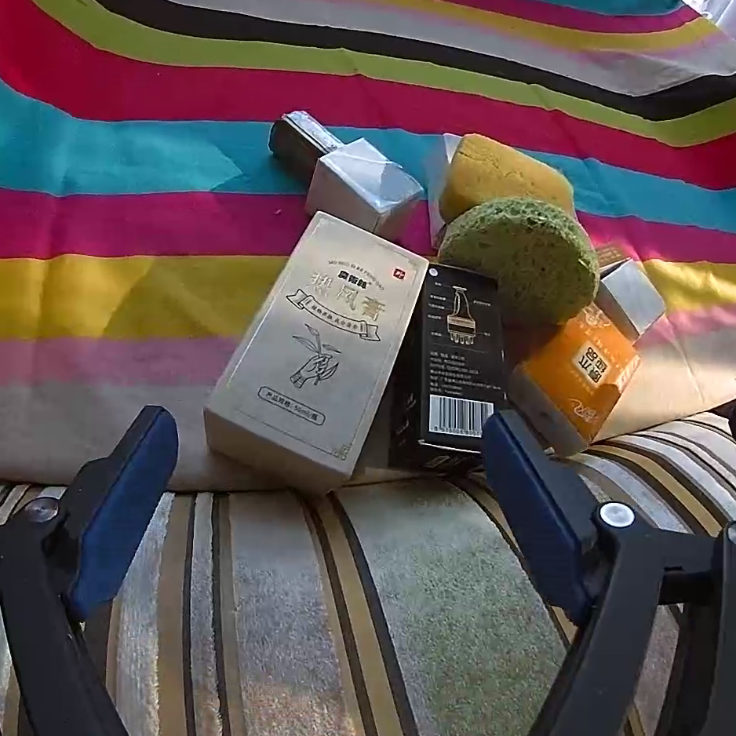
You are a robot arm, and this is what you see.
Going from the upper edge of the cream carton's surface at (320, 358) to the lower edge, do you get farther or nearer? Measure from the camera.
Nearer.
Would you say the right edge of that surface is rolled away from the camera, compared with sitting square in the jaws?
Yep.
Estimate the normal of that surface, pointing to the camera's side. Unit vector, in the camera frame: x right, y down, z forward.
x=0.28, y=-0.38, z=-0.88
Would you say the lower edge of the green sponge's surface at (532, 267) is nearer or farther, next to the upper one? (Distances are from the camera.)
Farther.
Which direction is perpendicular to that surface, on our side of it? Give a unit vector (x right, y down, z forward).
x=-0.30, y=0.80, z=-0.51
